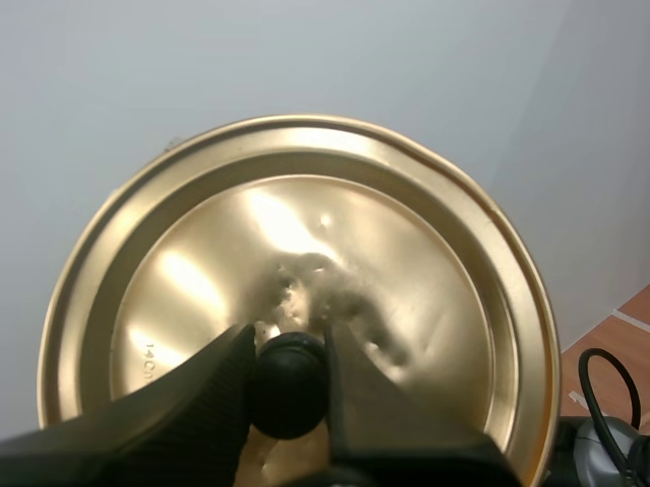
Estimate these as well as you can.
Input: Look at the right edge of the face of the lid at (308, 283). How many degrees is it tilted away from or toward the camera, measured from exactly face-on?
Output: 4° toward.
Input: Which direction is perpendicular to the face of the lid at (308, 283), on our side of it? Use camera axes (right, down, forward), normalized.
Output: (-0.04, -0.07, -1.00)
